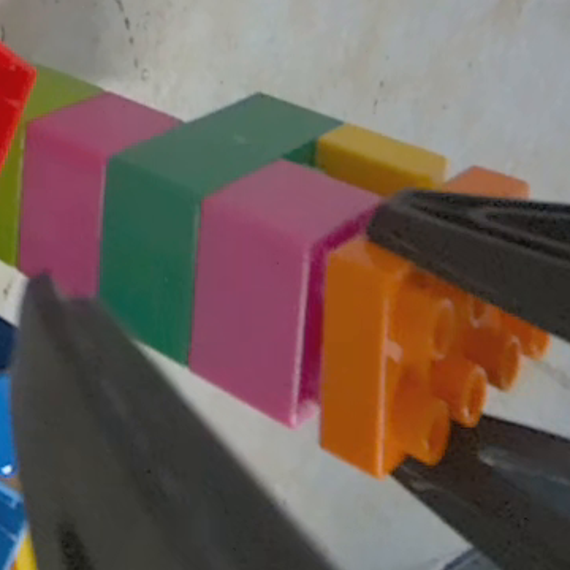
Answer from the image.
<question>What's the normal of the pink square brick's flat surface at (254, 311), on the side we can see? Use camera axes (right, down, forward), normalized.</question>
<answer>[-0.44, 0.29, -0.85]</answer>
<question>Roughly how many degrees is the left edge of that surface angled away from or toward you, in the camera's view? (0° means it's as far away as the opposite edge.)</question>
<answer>29 deg away.</answer>
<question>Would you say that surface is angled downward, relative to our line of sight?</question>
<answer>Yes.</answer>
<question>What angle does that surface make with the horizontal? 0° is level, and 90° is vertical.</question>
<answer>90 deg.</answer>
